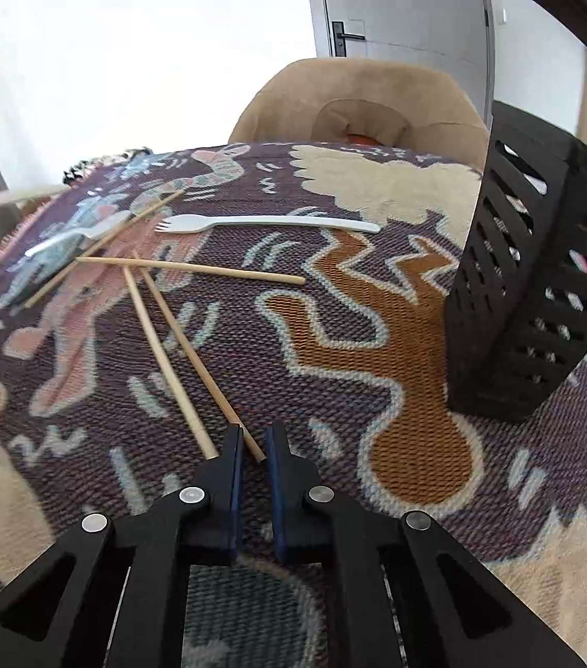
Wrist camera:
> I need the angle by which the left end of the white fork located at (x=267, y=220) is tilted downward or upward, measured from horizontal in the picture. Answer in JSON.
{"direction": "none", "degrees": 0}
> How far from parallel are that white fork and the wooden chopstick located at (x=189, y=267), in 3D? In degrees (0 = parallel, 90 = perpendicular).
9°
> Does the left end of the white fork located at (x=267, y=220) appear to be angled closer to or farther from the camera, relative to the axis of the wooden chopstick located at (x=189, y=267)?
closer
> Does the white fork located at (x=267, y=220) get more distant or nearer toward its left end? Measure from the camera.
more distant
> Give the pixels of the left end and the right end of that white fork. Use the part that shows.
(x=154, y=225) and (x=380, y=227)
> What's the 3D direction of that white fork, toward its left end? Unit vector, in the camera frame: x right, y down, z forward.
(-0.99, -0.09, 0.13)
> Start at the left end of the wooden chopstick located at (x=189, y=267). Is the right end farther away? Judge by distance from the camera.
no
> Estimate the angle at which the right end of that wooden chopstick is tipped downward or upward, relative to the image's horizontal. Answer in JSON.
{"direction": "down", "degrees": 6}
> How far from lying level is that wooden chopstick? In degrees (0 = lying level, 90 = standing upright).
1°
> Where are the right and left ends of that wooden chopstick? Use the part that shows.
(x=304, y=283) and (x=75, y=259)
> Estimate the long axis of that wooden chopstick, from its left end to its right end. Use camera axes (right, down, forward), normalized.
(0.95, 0.20, -0.24)
